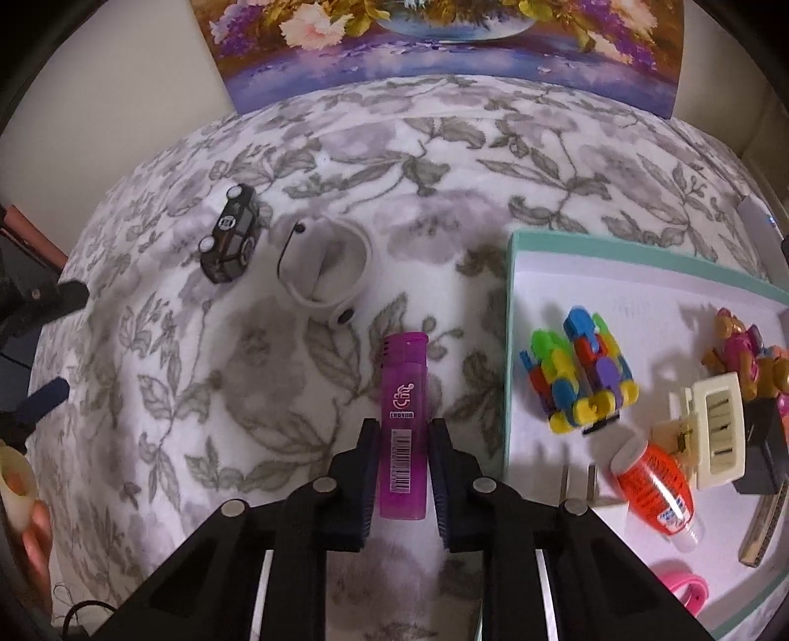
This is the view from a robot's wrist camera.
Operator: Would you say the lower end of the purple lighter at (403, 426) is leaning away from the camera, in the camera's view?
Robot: no
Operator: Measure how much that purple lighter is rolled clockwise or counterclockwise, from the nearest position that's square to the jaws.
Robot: 1° clockwise
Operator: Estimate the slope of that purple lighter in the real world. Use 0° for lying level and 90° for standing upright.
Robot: 5°
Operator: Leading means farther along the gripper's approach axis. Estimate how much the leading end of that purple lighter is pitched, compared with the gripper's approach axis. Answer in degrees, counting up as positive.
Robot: 52
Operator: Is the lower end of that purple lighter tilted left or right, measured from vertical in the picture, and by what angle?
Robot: 1° left
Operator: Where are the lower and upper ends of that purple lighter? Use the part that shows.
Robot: (402, 520) and (405, 331)
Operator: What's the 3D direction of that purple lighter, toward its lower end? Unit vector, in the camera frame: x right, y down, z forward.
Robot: x=-0.03, y=0.88, z=-0.47
